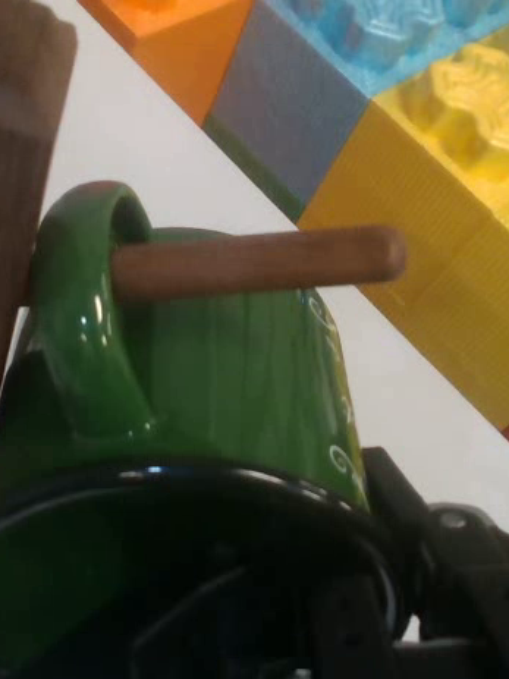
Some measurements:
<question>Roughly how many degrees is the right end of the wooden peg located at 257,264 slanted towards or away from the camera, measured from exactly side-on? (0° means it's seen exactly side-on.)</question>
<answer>5 degrees towards the camera</answer>
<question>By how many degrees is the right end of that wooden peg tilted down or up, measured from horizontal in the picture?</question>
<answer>4 degrees up</answer>
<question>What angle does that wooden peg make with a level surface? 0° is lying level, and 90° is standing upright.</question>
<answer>27 degrees</answer>
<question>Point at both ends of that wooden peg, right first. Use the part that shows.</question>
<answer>406,253 and 112,274</answer>
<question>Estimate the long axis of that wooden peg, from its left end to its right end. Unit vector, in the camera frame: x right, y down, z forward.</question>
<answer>[0.99, -0.06, -0.10]</answer>
